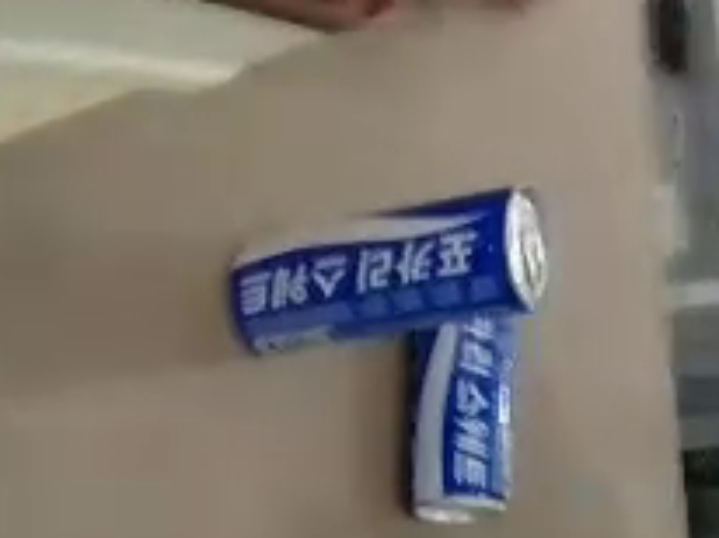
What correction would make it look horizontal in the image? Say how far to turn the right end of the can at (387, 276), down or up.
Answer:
Turn it down by 11°.
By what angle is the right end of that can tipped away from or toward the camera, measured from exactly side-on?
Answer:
Toward the camera by 28°.
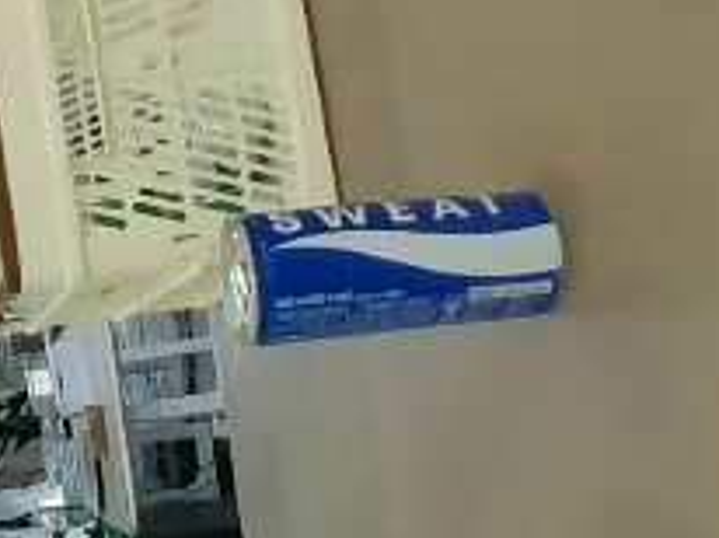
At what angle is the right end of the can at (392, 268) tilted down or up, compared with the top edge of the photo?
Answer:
Up by 5°.
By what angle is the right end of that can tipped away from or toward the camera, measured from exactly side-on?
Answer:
Away from the camera by 19°.
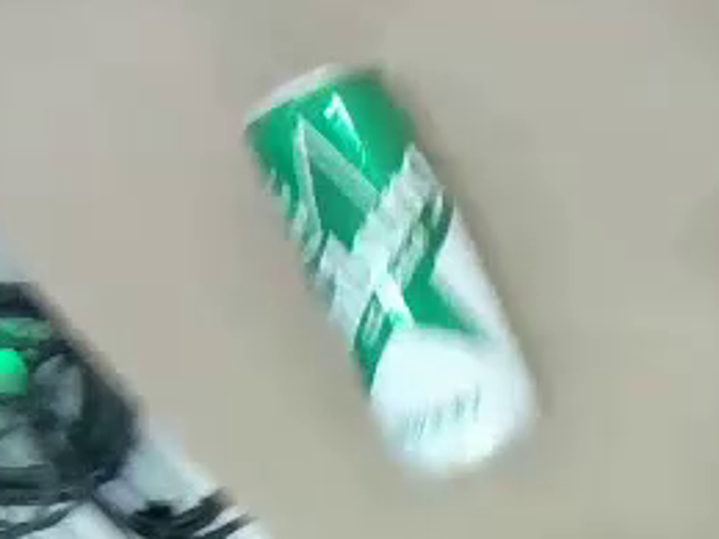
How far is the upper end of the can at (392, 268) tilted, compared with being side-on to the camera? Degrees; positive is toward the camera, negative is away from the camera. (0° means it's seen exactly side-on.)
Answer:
-5
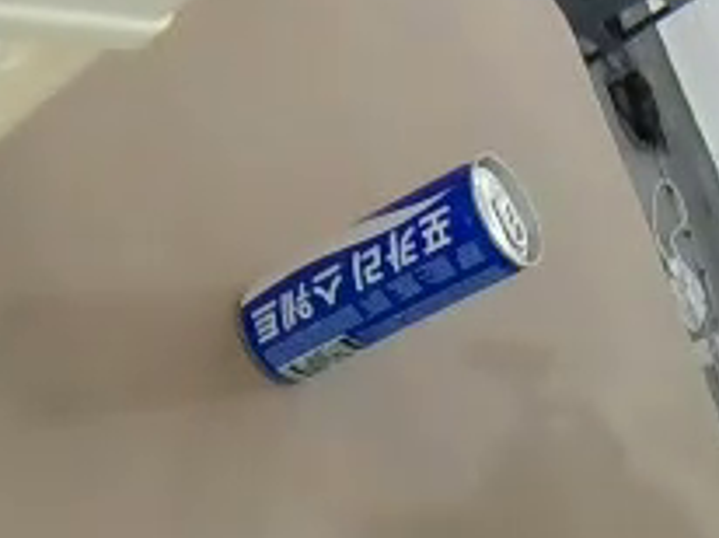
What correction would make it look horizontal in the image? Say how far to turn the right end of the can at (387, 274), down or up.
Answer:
Turn it down by 27°.
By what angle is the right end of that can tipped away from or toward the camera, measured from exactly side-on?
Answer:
Toward the camera by 27°.
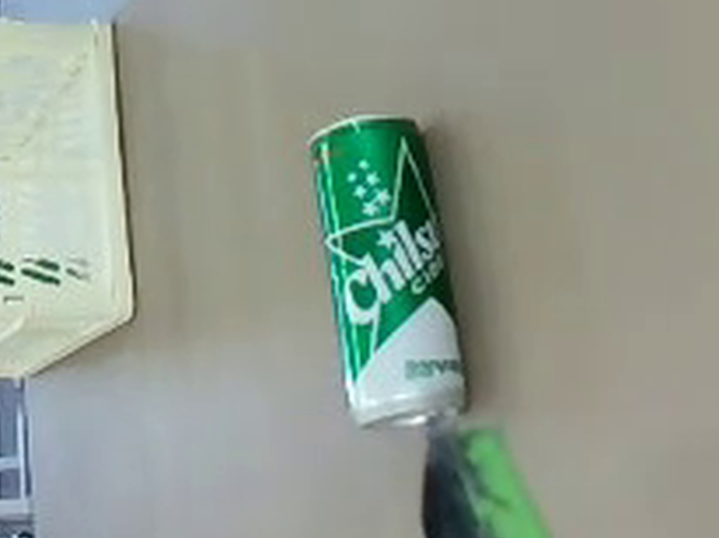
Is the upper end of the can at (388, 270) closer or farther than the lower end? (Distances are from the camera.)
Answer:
Farther.
